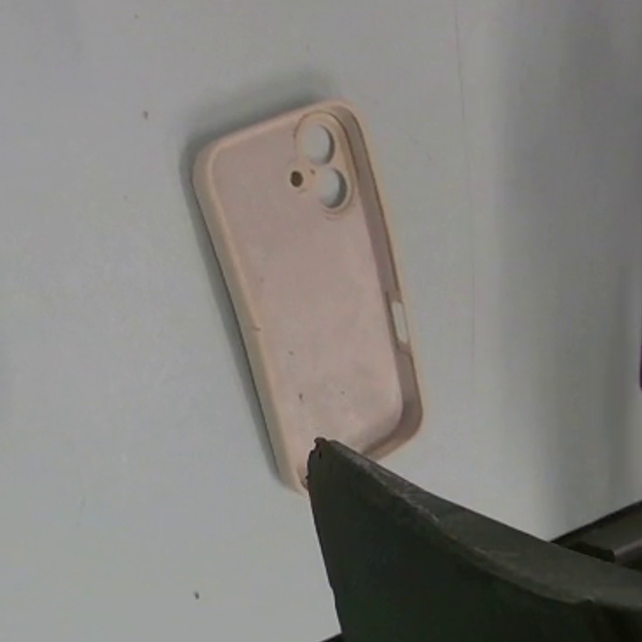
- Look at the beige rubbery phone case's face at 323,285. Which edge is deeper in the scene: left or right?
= Right.
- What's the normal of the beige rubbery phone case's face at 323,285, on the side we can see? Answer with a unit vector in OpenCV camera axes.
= x=0.62, y=0.08, z=-0.78
